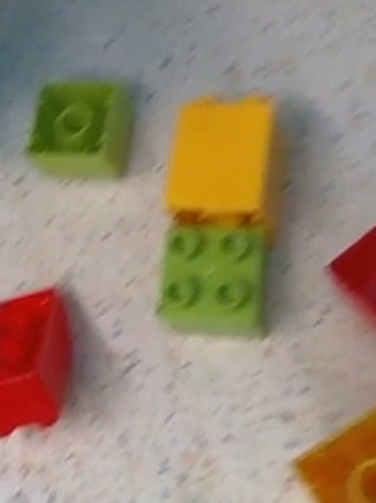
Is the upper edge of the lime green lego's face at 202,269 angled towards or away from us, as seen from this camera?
away

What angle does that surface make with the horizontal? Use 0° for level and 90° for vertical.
1°

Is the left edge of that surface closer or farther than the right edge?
farther

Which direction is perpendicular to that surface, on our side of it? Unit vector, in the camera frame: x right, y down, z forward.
x=-0.24, y=-0.33, z=-0.91

